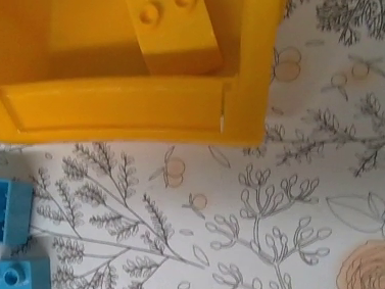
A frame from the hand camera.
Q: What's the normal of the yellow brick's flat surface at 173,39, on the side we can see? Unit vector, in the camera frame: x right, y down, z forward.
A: x=-0.02, y=0.36, z=-0.93
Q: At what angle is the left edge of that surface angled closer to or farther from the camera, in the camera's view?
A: 3 degrees farther from the camera
